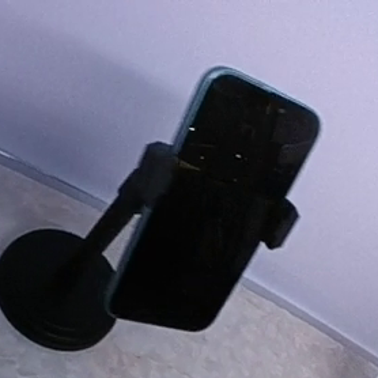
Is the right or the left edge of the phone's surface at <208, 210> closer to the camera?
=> Left
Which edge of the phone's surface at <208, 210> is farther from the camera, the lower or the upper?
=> Lower
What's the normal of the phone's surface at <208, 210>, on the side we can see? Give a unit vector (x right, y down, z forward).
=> x=0.32, y=0.43, z=-0.85
